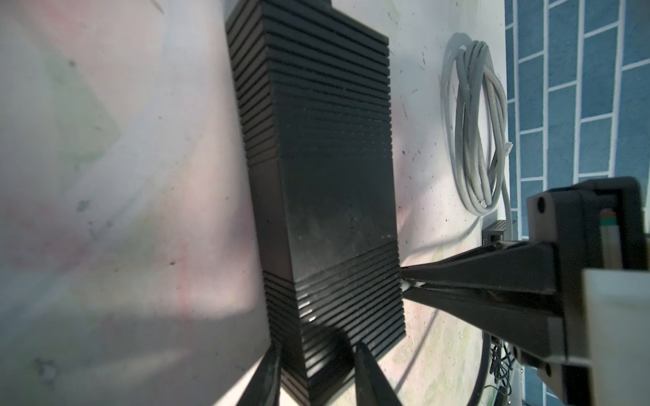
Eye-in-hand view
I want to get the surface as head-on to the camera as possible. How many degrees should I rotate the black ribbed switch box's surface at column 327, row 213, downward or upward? turn it 2 degrees down
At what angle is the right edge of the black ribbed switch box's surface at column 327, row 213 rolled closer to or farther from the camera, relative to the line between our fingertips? 37 degrees farther
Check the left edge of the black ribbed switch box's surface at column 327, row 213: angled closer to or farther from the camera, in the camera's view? closer
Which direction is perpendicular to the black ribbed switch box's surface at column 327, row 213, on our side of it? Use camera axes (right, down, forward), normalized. x=0.64, y=-0.06, z=-0.77
